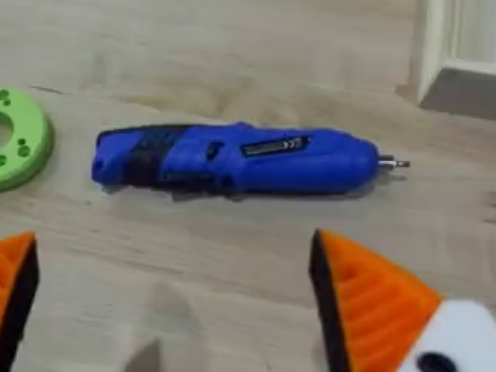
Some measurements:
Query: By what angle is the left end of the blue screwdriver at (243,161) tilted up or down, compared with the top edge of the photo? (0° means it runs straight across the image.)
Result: 3° up
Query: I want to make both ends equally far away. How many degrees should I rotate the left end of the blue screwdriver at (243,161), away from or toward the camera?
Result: 0°
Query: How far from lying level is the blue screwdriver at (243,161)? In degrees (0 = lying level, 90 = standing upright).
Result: 2°
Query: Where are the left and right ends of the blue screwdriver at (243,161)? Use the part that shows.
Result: (92,153) and (408,169)
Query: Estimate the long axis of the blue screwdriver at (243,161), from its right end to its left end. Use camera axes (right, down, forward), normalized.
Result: [-1.00, -0.06, -0.02]
